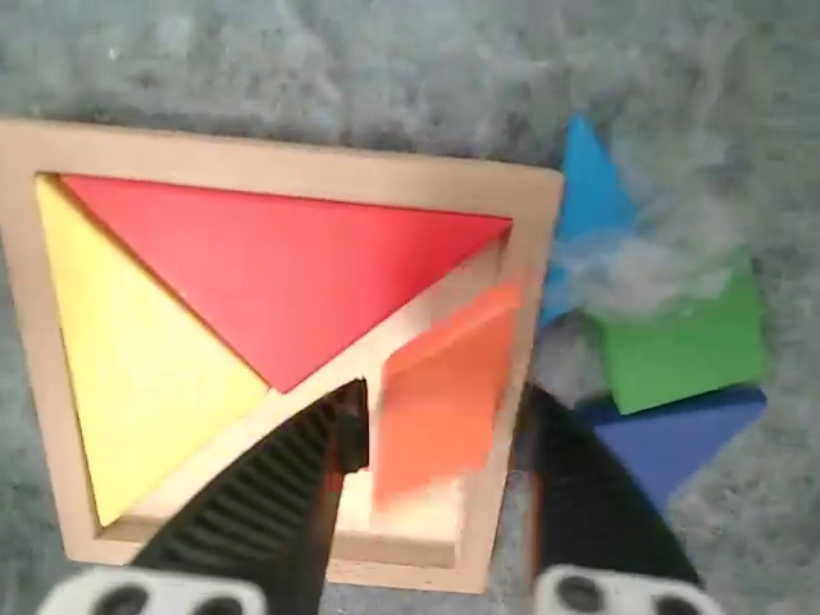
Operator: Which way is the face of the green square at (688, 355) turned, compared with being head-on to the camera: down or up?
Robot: Down
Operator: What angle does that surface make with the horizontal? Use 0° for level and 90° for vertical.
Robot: 0 deg
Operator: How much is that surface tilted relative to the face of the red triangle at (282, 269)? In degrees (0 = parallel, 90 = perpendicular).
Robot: 3 deg
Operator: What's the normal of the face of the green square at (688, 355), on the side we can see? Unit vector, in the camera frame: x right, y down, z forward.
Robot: (-0.04, 0.40, -0.91)
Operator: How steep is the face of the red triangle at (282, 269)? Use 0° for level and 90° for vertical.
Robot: 2 deg
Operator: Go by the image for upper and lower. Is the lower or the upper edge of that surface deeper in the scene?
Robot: The lower edge
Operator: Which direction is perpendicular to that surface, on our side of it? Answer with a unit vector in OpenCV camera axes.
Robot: (-0.03, 0.36, -0.93)
